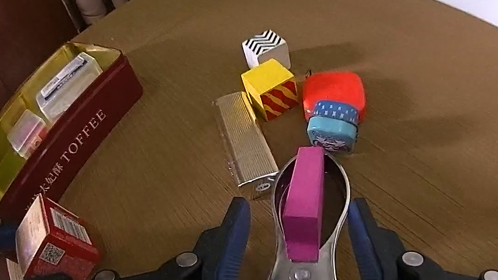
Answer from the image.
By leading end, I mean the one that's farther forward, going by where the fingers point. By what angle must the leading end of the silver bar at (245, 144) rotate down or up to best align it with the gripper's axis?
Turn it 35° down

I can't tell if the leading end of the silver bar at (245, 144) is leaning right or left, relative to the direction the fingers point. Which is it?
Left

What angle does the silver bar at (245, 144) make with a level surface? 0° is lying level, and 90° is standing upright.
1°

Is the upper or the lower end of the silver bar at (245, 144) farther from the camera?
Upper

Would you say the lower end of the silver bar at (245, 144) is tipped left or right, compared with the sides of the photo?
Right

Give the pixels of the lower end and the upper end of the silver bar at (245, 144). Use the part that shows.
(263, 194) and (228, 94)

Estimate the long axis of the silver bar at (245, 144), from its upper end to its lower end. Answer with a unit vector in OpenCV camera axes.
[0.26, 0.73, -0.63]

